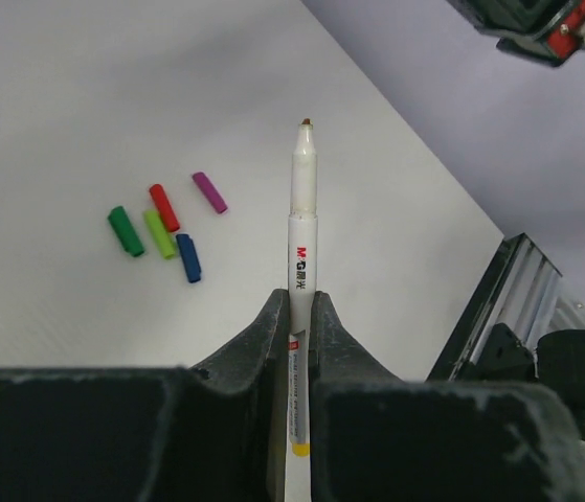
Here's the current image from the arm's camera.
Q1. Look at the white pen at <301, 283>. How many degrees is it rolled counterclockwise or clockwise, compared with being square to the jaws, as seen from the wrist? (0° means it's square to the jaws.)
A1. 4 deg clockwise

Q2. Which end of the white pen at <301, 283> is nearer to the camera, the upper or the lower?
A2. upper

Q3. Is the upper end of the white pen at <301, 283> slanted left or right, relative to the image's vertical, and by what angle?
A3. 2 deg right

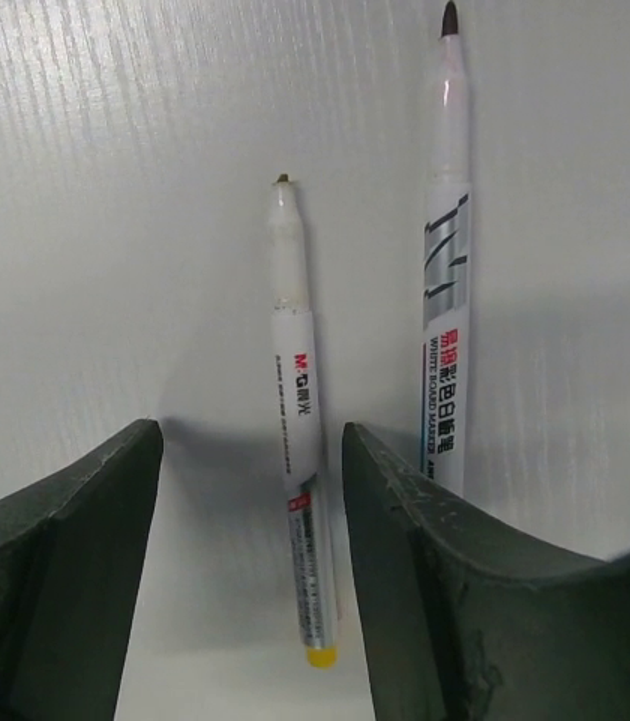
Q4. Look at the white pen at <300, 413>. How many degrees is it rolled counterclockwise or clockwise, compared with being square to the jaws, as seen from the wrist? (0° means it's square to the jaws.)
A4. 5 deg counterclockwise

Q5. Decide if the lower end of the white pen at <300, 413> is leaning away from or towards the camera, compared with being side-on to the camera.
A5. away

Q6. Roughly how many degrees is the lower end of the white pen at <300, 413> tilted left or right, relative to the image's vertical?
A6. 4 deg right

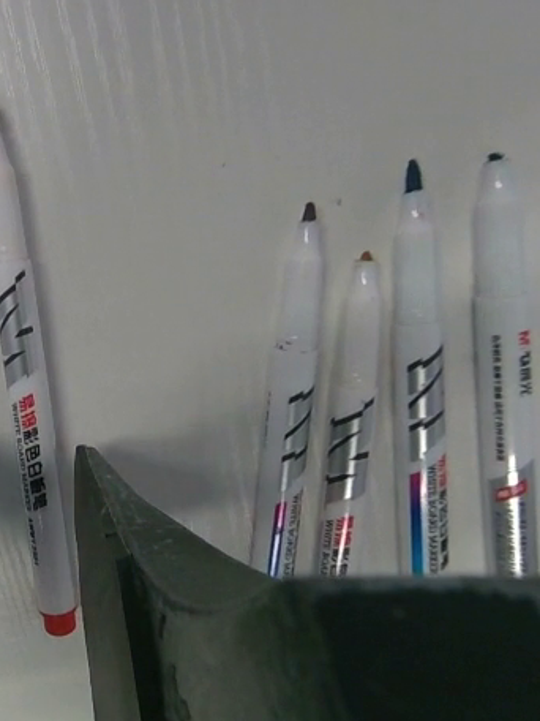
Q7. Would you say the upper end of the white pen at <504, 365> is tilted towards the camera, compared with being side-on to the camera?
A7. yes

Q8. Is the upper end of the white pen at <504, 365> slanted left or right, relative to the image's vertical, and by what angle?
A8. 2 deg left

